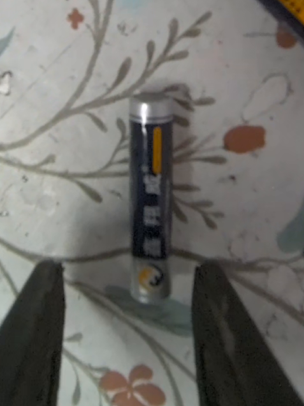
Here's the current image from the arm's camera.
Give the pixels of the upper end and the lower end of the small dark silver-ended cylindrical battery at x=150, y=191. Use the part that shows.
x=150, y=93 and x=149, y=303
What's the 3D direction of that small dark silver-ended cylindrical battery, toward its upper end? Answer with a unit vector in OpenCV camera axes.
x=0.02, y=-0.85, z=-0.53
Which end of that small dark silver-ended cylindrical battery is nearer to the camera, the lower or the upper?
upper
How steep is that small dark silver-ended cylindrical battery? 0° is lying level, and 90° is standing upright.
6 deg
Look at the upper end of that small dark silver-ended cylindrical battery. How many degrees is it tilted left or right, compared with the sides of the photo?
0 deg
